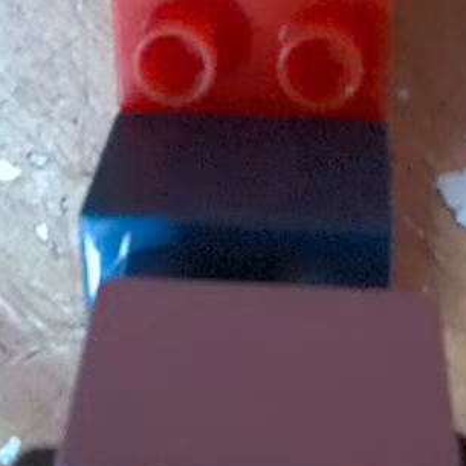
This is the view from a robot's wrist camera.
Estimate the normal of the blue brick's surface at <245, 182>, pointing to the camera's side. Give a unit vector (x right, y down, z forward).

(0.01, -0.72, -0.69)

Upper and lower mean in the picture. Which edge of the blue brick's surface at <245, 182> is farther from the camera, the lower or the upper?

Upper

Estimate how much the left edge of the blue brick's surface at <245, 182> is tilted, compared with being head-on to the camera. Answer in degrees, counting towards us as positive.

1

